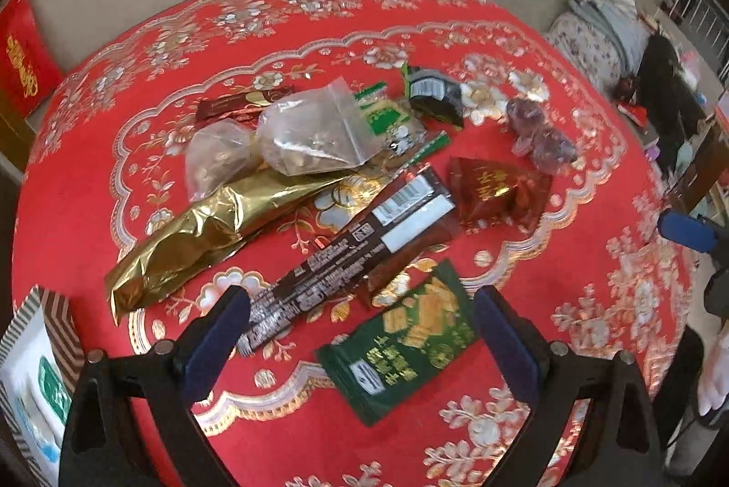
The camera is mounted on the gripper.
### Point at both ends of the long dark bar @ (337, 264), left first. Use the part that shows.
(233, 345) and (439, 179)

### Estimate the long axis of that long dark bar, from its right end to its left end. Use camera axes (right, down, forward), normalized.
x=-0.77, y=0.63, z=0.02

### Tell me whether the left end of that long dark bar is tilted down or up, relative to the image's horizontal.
Down.

